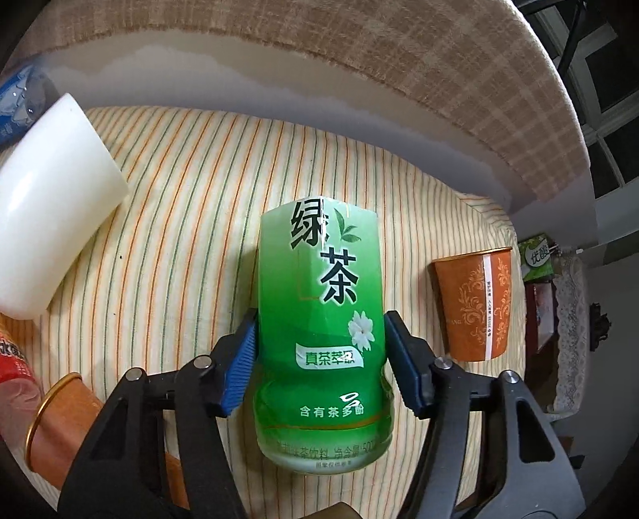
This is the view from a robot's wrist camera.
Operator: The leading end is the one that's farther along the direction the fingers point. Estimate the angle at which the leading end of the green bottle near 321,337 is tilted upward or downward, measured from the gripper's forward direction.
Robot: 55 deg upward
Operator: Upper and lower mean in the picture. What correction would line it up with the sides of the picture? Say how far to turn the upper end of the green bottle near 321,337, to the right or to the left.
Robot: turn it 1 deg to the right
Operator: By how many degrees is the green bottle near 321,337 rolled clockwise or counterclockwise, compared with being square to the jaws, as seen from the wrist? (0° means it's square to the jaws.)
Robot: 1 deg counterclockwise
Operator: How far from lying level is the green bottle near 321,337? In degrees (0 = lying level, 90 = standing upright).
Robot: 2 deg
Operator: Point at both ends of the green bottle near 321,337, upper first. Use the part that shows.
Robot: 320,196 and 324,475
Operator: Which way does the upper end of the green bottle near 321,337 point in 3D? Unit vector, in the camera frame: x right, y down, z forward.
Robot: [-0.01, -0.95, 0.31]
